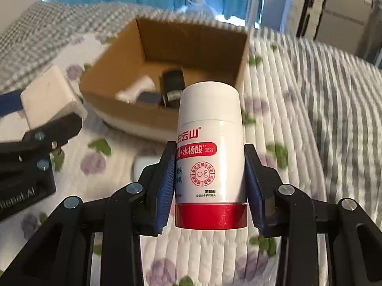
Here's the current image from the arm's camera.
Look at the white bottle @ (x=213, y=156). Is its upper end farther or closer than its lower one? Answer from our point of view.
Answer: farther
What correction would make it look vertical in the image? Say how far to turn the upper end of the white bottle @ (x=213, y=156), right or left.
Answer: 0 deg
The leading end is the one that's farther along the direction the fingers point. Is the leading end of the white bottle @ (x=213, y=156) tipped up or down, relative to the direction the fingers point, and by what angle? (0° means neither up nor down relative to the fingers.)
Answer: up by 45 deg
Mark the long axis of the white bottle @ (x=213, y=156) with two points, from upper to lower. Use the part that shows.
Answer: (x=213, y=81) and (x=213, y=229)
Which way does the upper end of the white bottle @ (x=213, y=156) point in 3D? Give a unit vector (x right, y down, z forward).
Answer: [0.04, -0.96, 0.29]
